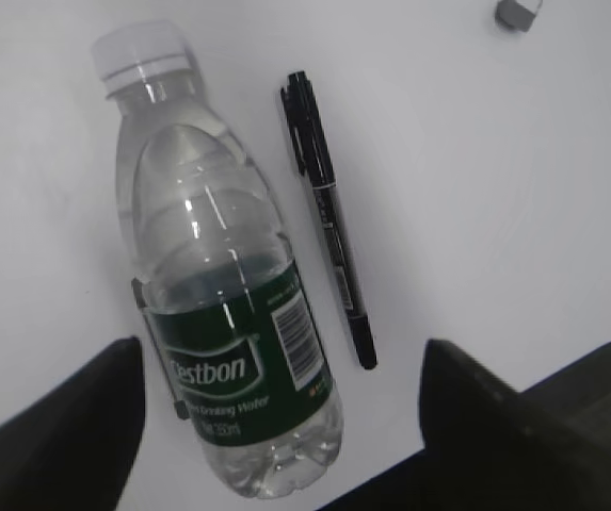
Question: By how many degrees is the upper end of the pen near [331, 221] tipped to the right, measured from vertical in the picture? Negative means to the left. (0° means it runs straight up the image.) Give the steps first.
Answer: Ends: upper [292, 73]; lower [370, 369]
Result: -15

